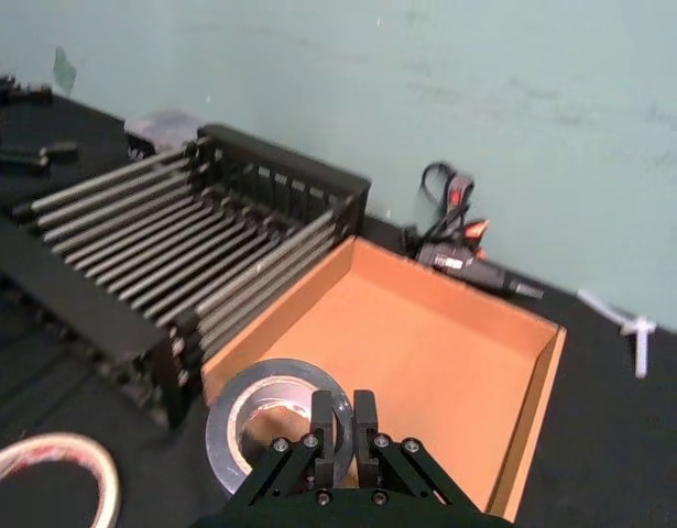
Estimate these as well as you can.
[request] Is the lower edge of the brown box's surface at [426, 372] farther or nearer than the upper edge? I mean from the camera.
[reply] nearer
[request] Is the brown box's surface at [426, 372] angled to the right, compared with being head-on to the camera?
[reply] yes
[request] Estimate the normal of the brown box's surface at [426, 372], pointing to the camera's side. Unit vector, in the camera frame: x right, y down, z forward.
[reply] x=0.11, y=-0.78, z=-0.61
